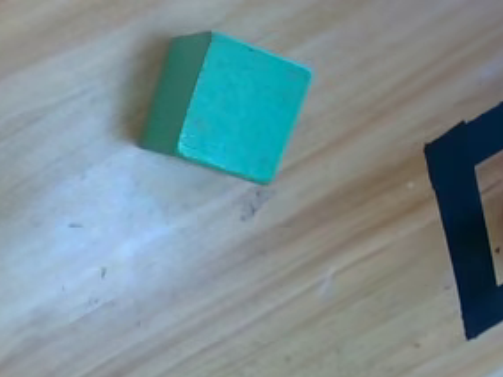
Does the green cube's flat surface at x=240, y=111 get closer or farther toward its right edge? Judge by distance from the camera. Farther.
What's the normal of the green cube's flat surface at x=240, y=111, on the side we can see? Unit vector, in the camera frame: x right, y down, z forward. x=0.44, y=0.13, z=-0.89
